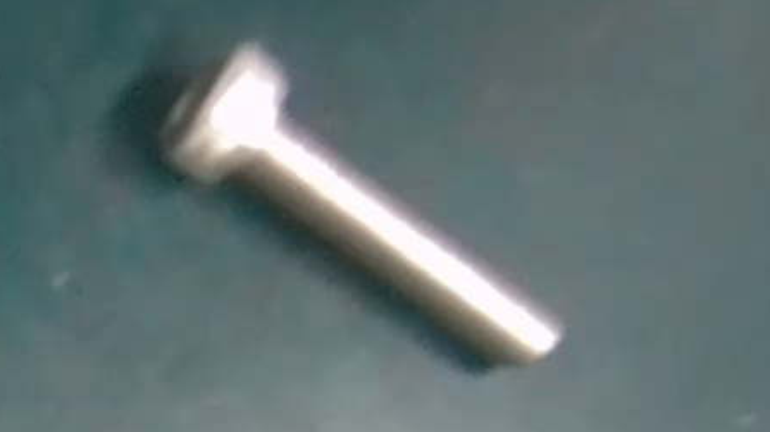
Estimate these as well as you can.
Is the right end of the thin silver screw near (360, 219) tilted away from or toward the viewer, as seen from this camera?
Away.

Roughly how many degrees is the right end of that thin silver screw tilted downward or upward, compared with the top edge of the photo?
37° down.

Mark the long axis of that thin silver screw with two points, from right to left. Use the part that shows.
(543, 356) and (187, 89)

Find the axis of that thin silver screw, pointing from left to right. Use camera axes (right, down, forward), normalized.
(0.73, 0.60, 0.31)

